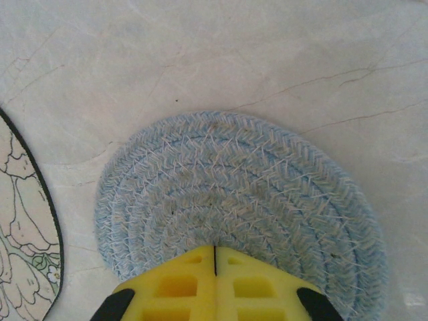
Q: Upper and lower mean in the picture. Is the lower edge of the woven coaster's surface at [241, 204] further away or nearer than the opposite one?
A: Further away
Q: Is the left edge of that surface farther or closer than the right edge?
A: Farther
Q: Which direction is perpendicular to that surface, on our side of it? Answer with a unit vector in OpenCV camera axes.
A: x=-0.37, y=0.24, z=-0.90
